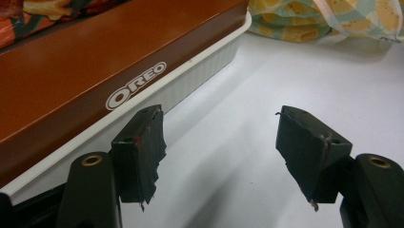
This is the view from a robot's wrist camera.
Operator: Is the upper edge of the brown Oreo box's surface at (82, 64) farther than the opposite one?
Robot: Yes
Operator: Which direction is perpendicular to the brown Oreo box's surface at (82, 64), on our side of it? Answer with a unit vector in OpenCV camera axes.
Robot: [0.10, -0.53, -0.84]
